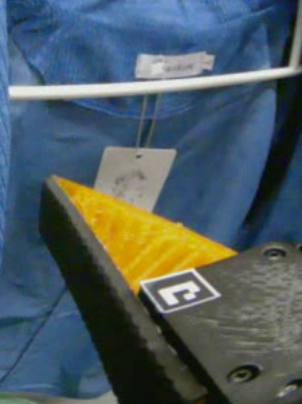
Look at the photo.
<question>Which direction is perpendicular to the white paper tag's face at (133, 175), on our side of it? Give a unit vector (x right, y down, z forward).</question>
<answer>(0.28, 0.65, -0.71)</answer>
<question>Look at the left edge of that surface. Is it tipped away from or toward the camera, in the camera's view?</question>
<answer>toward the camera</answer>
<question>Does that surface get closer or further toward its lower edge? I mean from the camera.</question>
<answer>further</answer>
